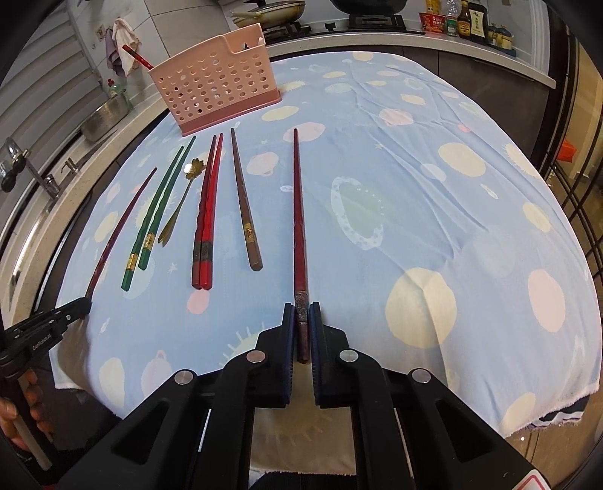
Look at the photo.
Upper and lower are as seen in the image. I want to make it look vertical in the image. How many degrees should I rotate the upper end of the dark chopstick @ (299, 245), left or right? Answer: Turn it right by 2°.
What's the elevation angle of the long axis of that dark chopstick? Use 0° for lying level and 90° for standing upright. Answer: 3°.
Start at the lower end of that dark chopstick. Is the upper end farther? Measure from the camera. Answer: Yep.
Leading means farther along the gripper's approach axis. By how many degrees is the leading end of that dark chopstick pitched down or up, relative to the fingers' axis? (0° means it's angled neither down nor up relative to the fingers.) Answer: Up by 40°.
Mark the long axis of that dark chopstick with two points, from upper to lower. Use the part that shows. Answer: (295, 128) and (304, 363)
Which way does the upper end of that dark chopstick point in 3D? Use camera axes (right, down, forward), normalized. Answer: (-0.03, -0.80, 0.60)
